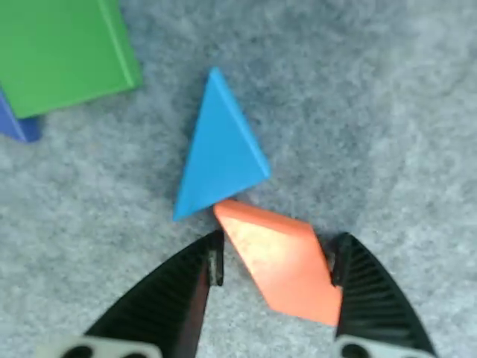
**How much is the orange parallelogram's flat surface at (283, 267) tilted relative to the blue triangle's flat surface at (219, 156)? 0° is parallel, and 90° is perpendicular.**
3°

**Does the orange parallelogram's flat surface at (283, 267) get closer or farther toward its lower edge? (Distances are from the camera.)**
Farther

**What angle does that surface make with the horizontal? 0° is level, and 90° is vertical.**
3°

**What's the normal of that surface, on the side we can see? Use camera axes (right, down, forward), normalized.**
[-0.05, 0.43, -0.90]

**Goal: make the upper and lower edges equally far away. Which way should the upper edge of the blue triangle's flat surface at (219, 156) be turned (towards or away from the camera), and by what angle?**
Turn it away from the camera by 19°

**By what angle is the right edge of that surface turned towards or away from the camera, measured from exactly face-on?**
Towards the camera by 5°

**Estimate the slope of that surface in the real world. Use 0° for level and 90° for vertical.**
0°

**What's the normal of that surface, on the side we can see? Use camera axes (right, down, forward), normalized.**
[-0.02, 0.39, -0.92]

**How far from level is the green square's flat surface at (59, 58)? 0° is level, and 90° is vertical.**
1°

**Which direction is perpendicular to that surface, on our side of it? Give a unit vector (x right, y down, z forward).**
[-0.03, 0.39, -0.92]

